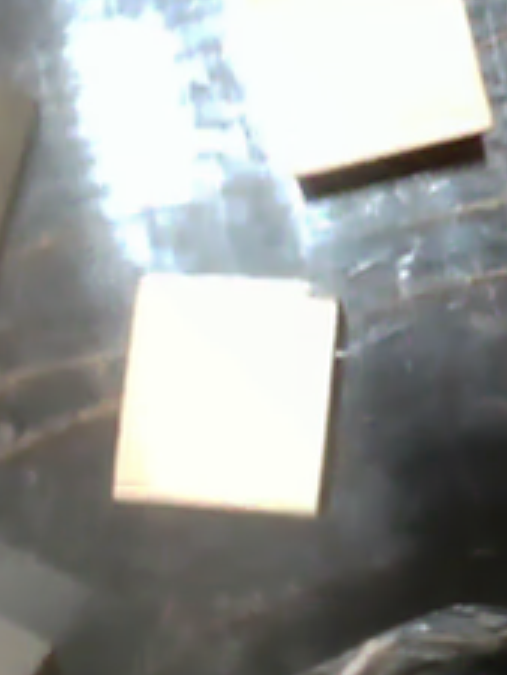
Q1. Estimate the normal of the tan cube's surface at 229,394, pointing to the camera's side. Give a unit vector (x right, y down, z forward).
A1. (-0.04, 0.07, -1.00)

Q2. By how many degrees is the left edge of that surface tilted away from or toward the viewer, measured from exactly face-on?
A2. 3 degrees away from the viewer

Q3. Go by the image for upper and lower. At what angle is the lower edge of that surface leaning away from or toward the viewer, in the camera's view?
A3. 7 degrees away from the viewer

